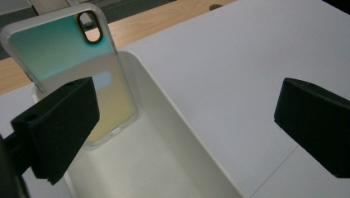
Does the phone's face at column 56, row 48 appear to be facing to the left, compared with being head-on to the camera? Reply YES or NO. NO
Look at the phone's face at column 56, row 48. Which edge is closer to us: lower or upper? the upper edge
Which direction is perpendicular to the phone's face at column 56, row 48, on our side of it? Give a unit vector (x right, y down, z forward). (0.68, 0.56, -0.47)
